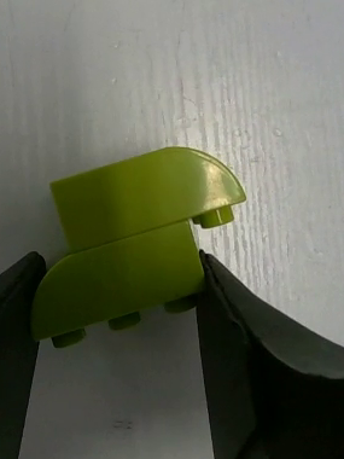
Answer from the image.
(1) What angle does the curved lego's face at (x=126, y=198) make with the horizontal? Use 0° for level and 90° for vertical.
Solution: 6 deg
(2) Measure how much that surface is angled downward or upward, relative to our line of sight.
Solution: 2 deg down
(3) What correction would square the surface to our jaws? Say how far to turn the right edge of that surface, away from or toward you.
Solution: turn it 2 deg away from me
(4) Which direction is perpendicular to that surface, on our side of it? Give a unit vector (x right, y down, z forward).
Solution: (0.02, 0.10, -1.00)
